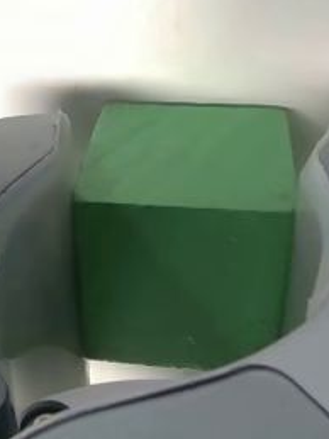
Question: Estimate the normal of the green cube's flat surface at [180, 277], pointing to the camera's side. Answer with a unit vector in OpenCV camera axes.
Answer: (-0.07, 0.47, -0.88)

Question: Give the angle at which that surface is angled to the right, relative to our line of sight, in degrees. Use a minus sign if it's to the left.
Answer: -3

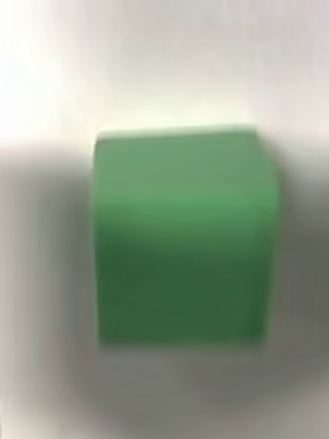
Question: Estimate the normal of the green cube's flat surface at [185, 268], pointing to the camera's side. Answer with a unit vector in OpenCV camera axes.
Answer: (0.06, 0.42, -0.91)

